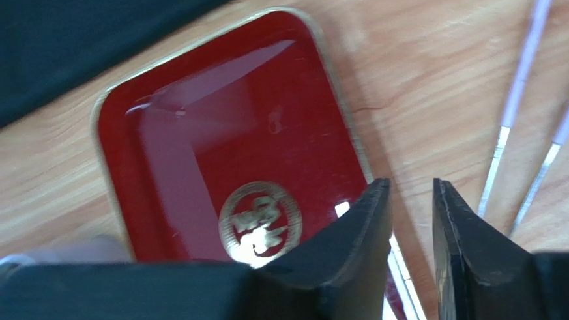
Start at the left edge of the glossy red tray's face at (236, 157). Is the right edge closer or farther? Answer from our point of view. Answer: closer
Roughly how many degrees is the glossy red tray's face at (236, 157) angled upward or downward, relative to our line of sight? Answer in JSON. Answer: {"direction": "none", "degrees": 0}
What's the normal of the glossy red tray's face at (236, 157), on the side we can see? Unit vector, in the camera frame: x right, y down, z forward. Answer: x=-0.45, y=0.00, z=-0.89
